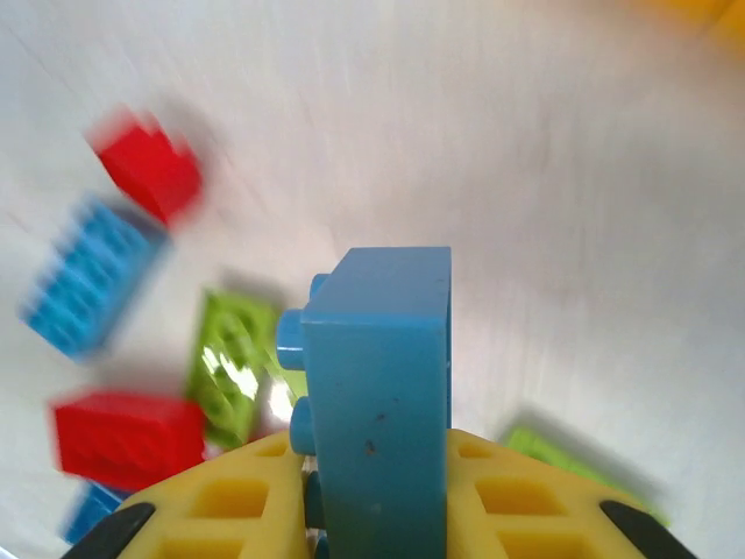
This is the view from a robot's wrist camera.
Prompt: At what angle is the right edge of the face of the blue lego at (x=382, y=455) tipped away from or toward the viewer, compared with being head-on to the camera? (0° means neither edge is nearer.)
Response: Toward the viewer by 10°

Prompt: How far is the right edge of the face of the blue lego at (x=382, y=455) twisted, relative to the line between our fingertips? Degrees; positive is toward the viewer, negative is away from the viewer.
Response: 9

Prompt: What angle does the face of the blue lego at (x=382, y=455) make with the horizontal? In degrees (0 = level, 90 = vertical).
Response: 14°

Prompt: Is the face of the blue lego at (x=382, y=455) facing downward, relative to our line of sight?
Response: Yes

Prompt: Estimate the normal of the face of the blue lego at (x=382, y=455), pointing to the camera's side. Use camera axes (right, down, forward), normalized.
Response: (-0.16, 0.30, -0.94)

